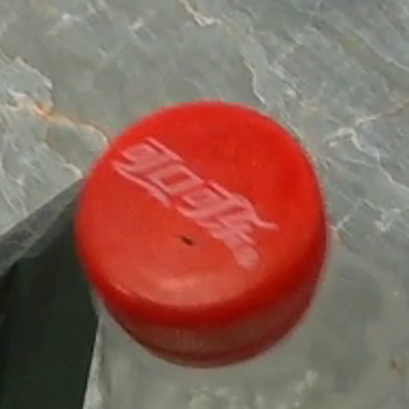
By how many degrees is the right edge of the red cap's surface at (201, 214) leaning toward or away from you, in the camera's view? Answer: Toward me by 8°
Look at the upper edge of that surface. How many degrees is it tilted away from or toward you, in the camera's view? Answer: Away from me by 29°
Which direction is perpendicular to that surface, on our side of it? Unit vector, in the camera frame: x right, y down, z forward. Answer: (-0.11, -0.49, -0.86)
